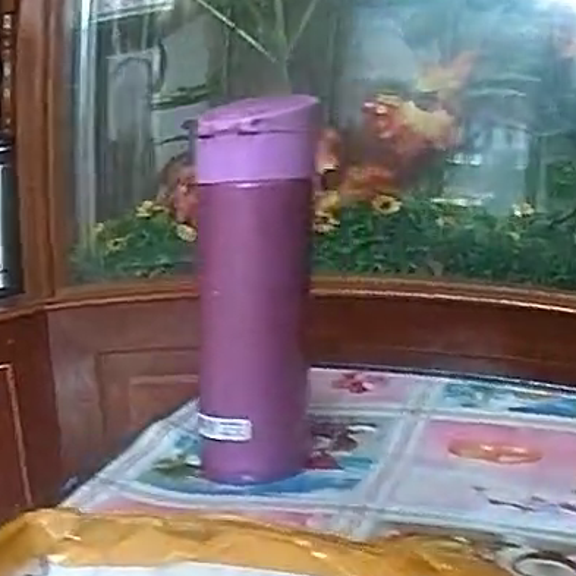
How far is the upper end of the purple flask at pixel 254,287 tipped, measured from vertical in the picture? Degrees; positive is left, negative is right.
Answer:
-2
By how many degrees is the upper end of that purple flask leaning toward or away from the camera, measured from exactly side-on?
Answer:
8 deg toward the camera
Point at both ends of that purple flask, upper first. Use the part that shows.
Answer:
263,96 and 252,482
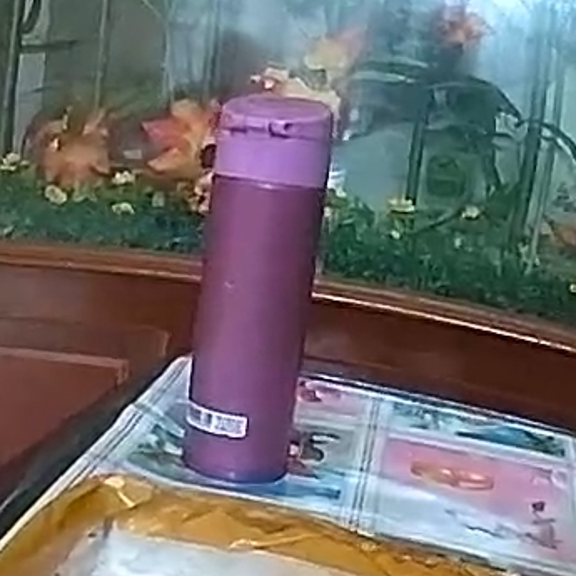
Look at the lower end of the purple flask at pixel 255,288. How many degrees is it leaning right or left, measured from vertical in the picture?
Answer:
6 deg left
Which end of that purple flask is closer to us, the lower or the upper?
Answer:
The upper end
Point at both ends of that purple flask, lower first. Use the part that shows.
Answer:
236,483 and 273,95
